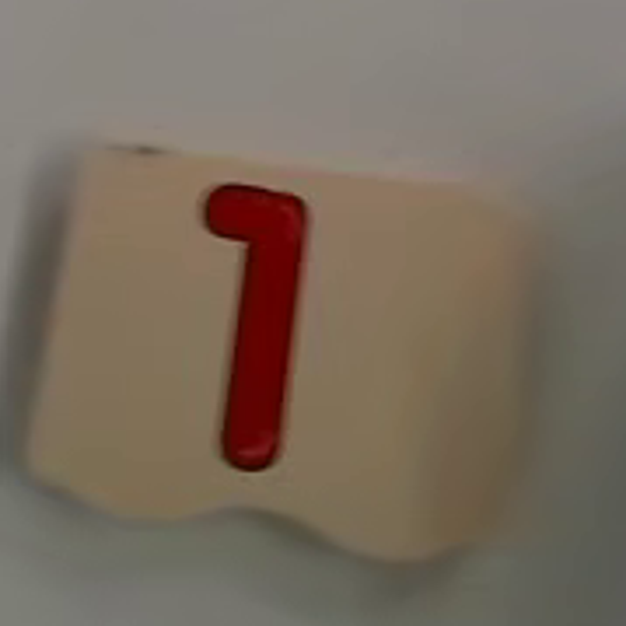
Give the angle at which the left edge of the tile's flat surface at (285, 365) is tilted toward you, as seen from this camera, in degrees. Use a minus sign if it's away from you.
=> 0
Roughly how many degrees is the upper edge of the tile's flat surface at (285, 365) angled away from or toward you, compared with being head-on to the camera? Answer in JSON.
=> {"direction": "away", "degrees": 5}
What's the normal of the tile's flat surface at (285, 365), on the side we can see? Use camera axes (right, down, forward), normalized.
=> [0.03, -0.12, -0.99]
